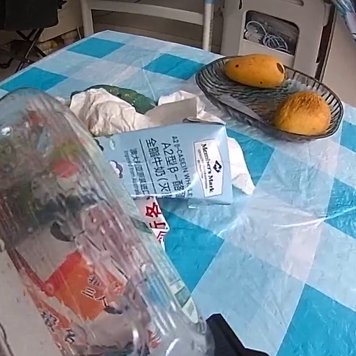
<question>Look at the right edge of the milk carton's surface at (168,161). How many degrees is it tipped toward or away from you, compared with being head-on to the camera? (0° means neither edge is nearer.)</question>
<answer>3° away</answer>
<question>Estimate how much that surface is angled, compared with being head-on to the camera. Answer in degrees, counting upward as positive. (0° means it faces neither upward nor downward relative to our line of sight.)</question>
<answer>15</answer>
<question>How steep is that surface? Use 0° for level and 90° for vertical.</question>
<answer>36°</answer>
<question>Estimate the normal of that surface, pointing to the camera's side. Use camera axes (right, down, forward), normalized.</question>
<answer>x=0.08, y=-0.20, z=-0.98</answer>
